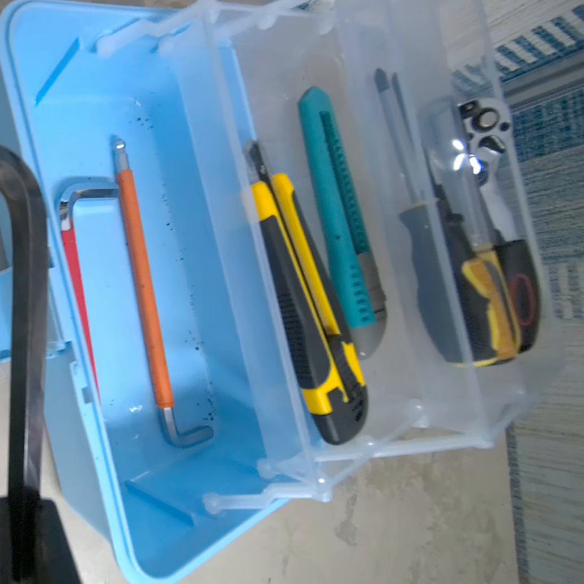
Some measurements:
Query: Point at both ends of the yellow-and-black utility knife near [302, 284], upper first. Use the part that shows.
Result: [253, 141] and [356, 443]
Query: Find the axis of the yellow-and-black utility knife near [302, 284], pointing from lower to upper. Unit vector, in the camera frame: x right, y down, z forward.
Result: [-0.29, -0.95, -0.13]
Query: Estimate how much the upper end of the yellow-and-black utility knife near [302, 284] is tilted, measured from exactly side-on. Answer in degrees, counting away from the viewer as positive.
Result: -8
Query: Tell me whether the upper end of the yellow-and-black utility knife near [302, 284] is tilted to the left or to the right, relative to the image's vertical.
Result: Left.
